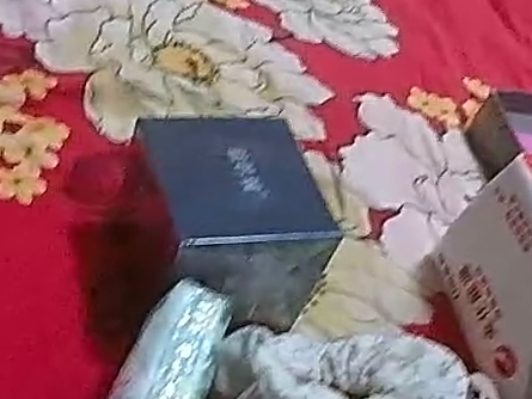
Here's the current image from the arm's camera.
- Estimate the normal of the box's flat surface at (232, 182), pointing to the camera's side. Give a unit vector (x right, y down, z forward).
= x=0.30, y=-0.66, z=-0.69
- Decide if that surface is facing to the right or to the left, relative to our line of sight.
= right
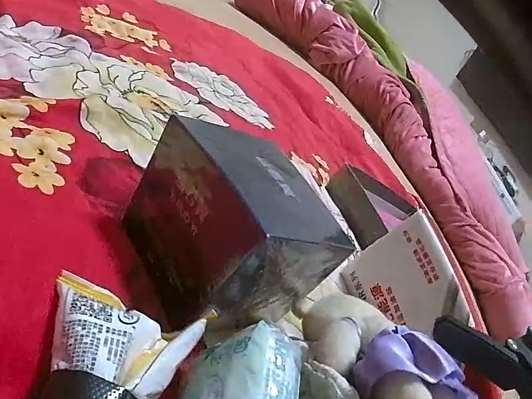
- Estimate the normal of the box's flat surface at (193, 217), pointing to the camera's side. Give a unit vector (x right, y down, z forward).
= x=-0.61, y=-0.11, z=-0.79
